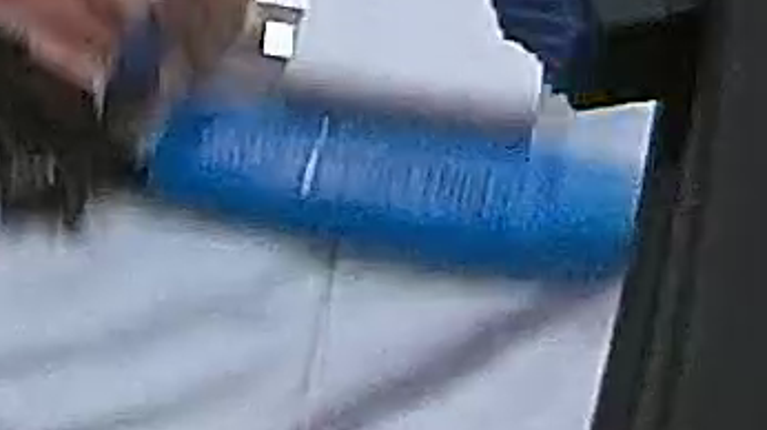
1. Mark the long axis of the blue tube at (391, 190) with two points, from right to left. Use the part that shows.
(634, 227) and (151, 133)
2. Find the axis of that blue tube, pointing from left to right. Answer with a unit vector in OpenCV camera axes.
(0.96, 0.25, -0.11)
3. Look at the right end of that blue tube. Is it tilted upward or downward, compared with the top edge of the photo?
down
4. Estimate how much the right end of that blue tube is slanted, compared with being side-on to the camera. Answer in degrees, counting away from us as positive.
-6
